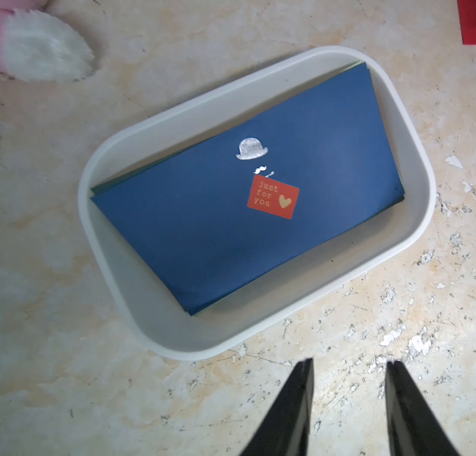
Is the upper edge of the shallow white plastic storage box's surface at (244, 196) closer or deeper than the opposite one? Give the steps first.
Normal (right, down, forward): (-0.11, 0.32, -0.94)
Result: closer

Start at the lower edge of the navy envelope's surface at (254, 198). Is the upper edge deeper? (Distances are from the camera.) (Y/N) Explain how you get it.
Normal (right, down, forward): (-0.11, 0.32, -0.94)
Result: N

